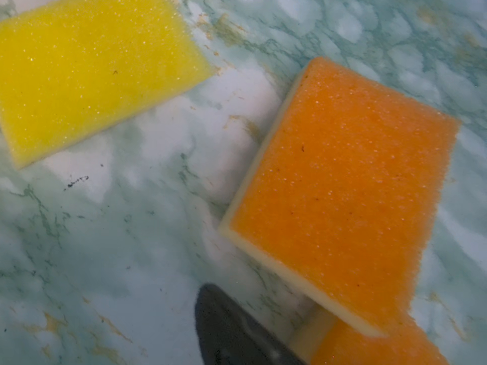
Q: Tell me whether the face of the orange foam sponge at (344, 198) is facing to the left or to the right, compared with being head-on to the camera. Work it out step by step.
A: Normal (right, down, forward): [0.40, -0.31, -0.86]
Result: to the right
